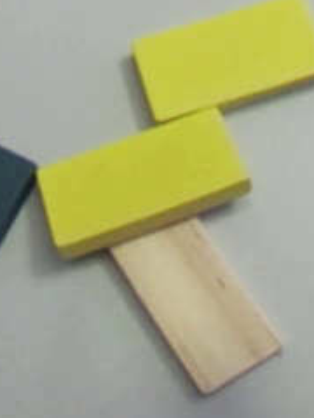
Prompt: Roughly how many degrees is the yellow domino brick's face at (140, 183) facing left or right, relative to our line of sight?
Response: Left by 10 degrees.

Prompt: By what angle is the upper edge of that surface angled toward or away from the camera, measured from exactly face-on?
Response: Away by 27 degrees.

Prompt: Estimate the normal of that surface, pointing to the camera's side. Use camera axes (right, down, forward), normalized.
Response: [-0.14, -0.41, -0.90]

